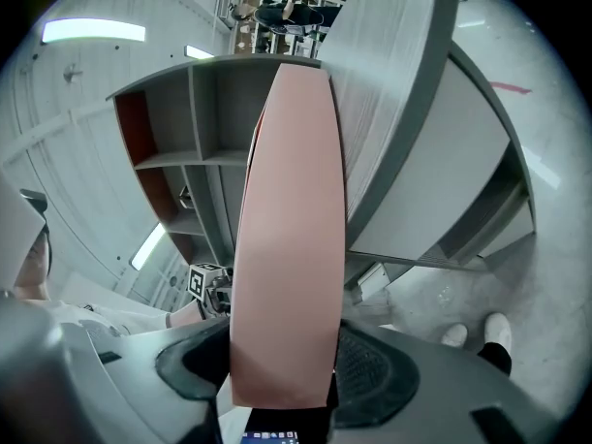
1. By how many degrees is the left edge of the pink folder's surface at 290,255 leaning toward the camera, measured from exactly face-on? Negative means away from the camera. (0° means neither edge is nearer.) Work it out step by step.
Normal (right, down, forward): (0.15, -0.30, -0.94)
Result: 7
